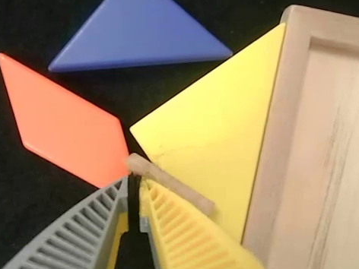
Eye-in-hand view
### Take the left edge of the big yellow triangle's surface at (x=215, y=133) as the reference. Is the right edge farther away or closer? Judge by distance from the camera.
farther away

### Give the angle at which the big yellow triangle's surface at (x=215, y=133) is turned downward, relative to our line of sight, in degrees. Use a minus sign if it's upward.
1

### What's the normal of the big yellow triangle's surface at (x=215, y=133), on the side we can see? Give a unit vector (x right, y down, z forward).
x=0.12, y=0.02, z=-0.99

